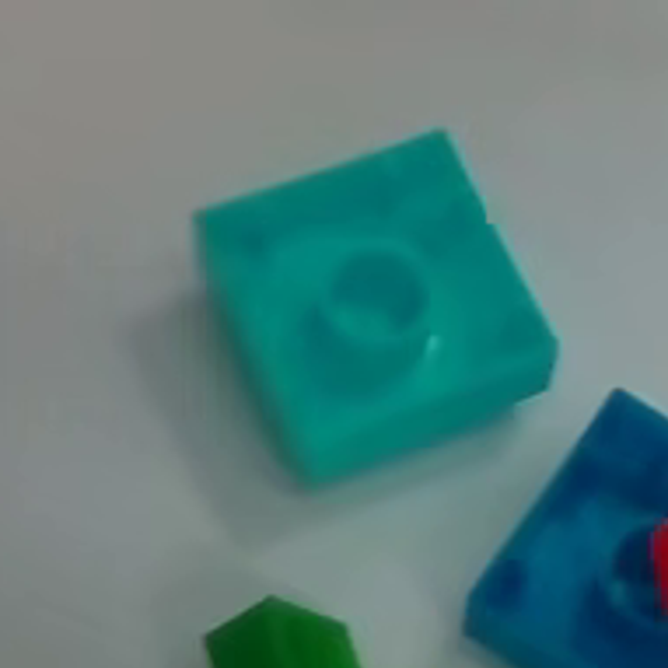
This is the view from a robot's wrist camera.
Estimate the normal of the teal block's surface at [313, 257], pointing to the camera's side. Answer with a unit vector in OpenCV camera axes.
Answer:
x=0.02, y=-0.50, z=-0.87
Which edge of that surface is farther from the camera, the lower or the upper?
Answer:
upper
